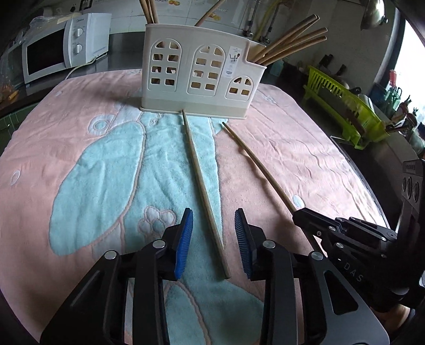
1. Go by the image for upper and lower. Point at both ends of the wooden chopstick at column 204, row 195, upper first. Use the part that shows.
column 182, row 109 and column 228, row 278
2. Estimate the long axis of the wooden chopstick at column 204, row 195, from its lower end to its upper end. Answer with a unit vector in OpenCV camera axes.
(-0.26, -0.78, 0.56)
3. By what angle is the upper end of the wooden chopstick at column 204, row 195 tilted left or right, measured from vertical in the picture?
left by 15 degrees
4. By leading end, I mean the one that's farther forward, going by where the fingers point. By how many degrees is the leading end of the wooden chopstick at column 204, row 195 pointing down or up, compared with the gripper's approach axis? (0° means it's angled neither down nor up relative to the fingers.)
up by 39 degrees
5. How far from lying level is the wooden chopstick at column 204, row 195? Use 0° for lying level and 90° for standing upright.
0 degrees
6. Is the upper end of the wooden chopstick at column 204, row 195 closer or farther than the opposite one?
farther
